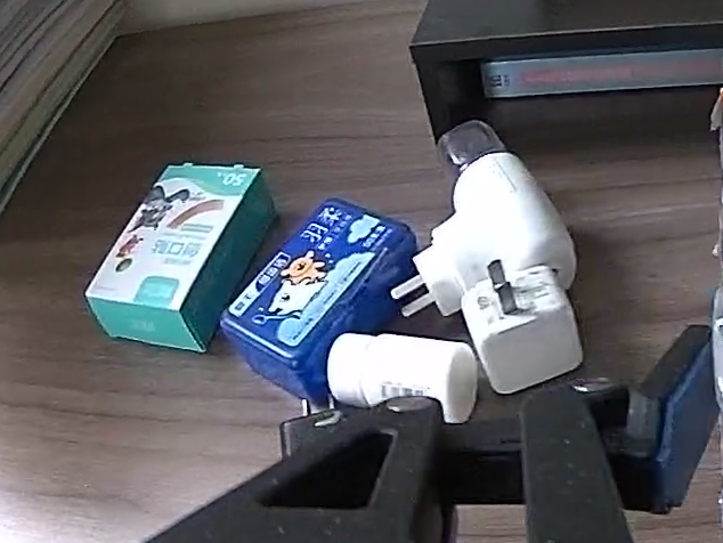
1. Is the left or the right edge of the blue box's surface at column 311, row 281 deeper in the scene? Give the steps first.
Normal (right, down, forward): [-0.30, -0.69, -0.66]
Result: the left edge
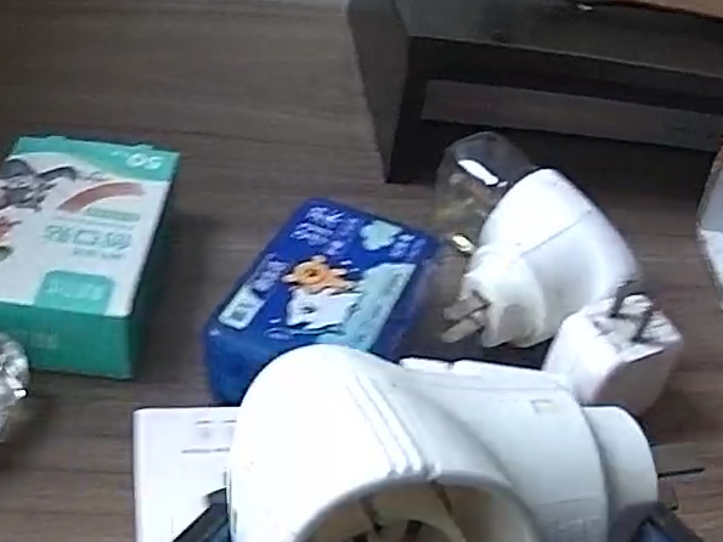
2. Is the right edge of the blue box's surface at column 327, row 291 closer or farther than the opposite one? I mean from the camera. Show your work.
Normal (right, down, forward): [0.14, -0.76, -0.63]
Result: farther
